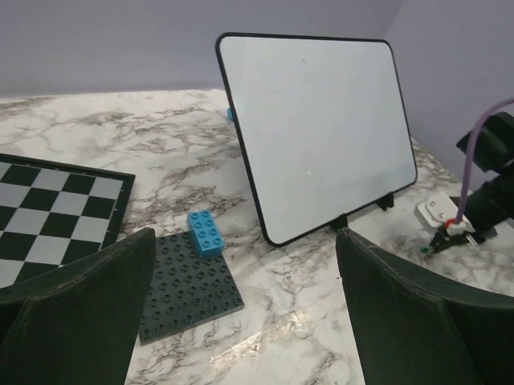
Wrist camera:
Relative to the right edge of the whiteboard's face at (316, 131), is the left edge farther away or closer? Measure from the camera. Closer.
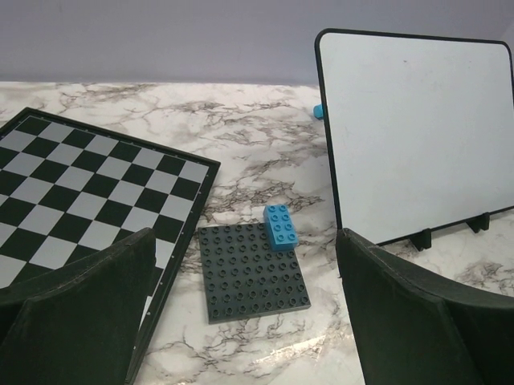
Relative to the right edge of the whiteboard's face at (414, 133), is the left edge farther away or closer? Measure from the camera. Closer.
